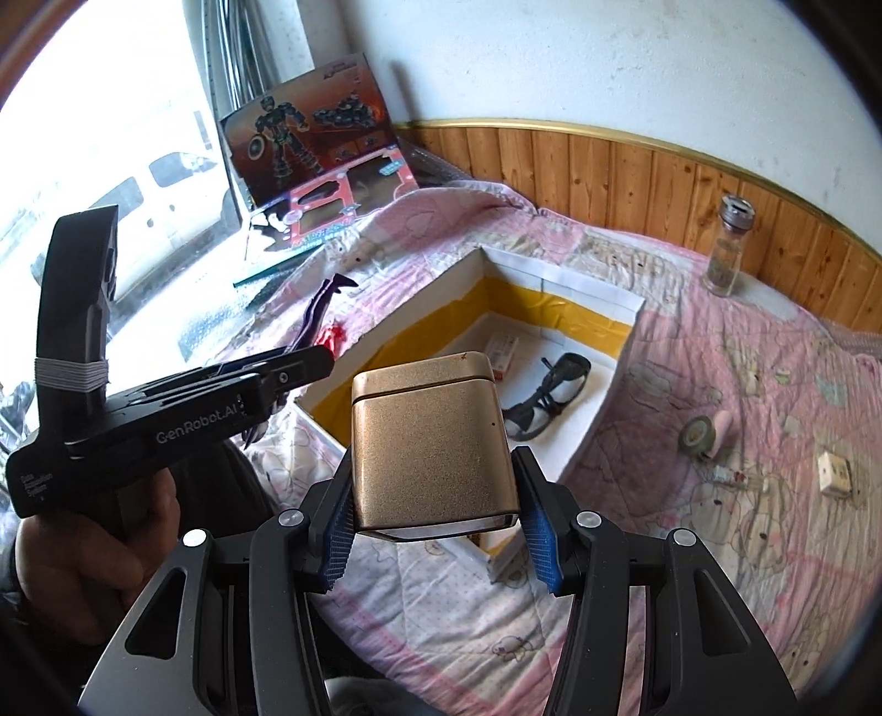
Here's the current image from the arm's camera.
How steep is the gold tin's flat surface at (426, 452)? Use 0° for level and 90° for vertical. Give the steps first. Normal (right, down, forward): x=-0.17, y=-0.50, z=-0.85
Up: x=-0.16, y=-0.68, z=-0.71
Result: 14 degrees.
